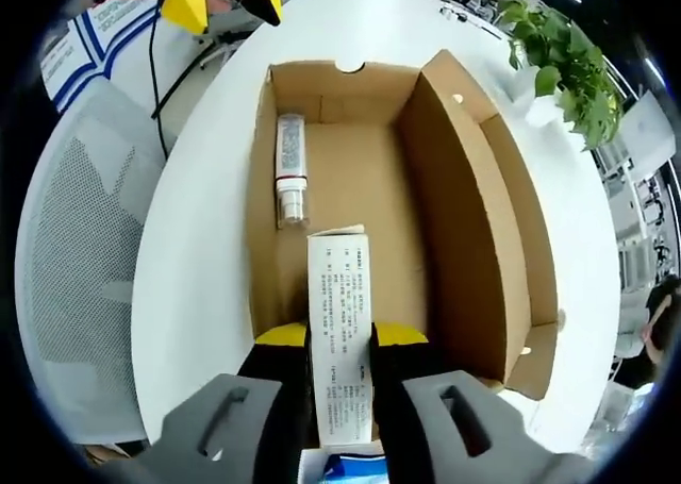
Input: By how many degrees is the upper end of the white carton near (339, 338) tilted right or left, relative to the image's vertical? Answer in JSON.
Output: {"direction": "left", "degrees": 1}
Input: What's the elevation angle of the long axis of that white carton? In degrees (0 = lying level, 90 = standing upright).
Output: 2 degrees
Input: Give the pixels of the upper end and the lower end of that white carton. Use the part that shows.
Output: (337, 226) and (342, 446)
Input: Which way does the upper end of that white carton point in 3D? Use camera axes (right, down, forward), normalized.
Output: [-0.02, -0.98, 0.20]
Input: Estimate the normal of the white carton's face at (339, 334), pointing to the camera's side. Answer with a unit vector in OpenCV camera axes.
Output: [0.06, -0.21, -0.98]
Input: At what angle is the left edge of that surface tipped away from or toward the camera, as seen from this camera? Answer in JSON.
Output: {"direction": "toward", "degrees": 4}
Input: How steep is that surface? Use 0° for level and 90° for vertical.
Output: 3 degrees
